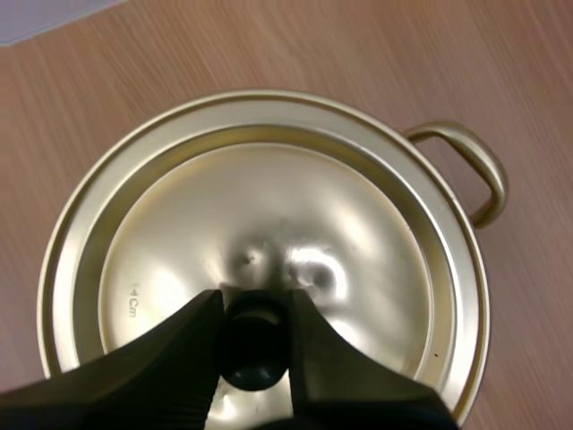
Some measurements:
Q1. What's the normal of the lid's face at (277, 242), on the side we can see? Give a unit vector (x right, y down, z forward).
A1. (-0.03, 0.02, -1.00)

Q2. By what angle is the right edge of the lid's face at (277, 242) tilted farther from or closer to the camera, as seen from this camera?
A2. 3 degrees closer

